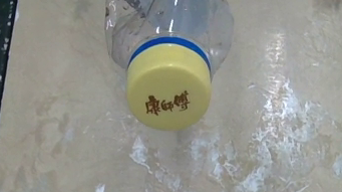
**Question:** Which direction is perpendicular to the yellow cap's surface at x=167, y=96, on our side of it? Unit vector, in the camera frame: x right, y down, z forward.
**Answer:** [-0.04, 0.55, -0.83]

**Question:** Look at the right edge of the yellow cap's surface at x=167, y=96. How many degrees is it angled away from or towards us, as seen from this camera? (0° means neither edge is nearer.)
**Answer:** 3° towards

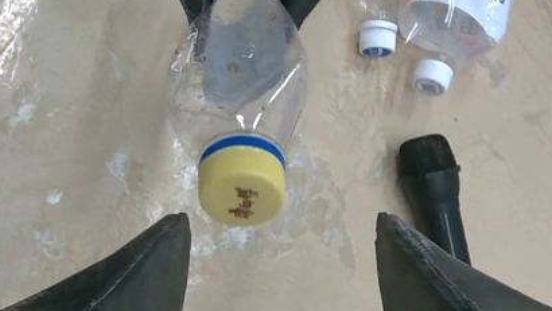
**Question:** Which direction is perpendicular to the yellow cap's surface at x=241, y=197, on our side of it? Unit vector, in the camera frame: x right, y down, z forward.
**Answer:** [0.07, 0.65, -0.76]

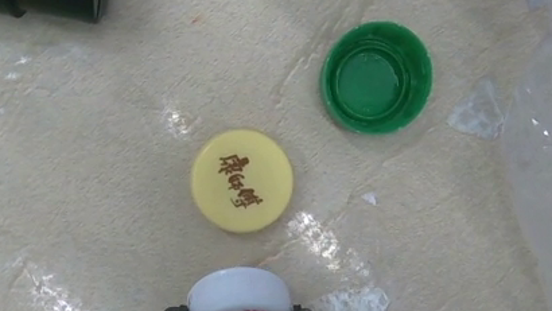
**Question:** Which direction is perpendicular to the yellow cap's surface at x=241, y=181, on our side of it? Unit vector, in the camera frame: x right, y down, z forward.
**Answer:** [0.09, -0.02, -1.00]

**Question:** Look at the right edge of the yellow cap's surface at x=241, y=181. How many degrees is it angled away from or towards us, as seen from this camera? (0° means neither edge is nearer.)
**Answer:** 1° away

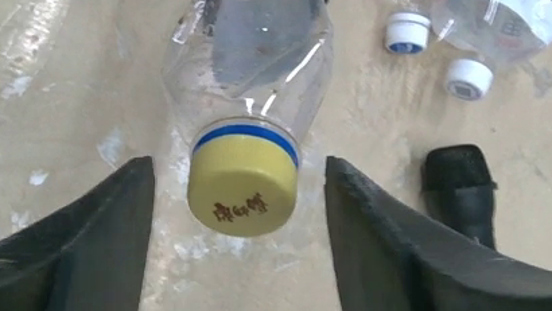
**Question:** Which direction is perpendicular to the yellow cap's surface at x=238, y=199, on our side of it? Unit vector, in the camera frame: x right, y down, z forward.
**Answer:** [-0.02, 0.66, -0.75]

